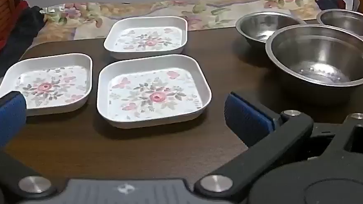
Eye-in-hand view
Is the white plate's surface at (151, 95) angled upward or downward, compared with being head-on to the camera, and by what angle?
53 degrees up
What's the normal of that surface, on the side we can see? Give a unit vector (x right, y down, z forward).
(-0.04, -0.79, -0.62)
